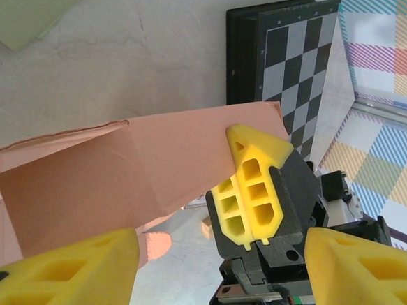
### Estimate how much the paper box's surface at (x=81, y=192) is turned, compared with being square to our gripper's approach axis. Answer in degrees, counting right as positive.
2

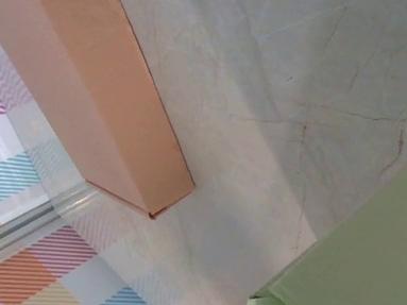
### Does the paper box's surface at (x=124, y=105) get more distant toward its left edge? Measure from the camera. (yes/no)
No.

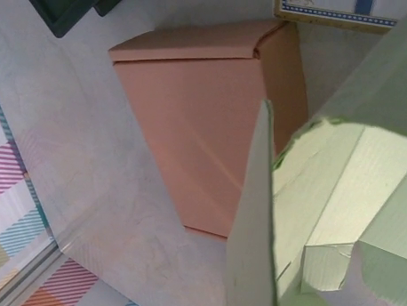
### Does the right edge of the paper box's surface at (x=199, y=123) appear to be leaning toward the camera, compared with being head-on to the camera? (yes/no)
Yes.

